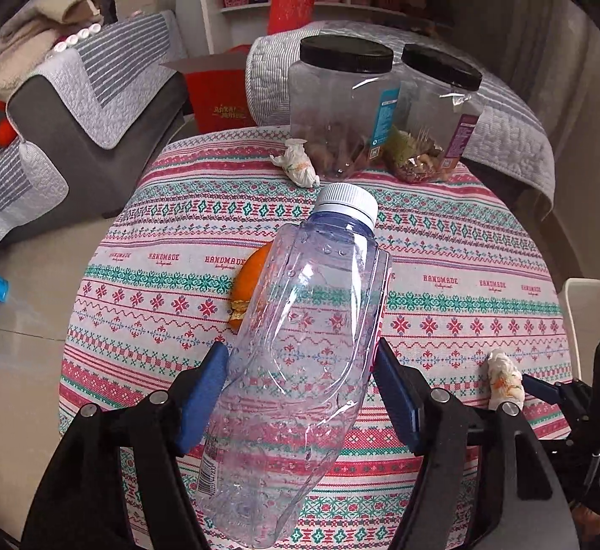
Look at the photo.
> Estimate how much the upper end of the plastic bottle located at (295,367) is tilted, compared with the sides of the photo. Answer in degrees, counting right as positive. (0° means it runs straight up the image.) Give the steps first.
Ends: upper (356,185); lower (227,539)
Result: 20
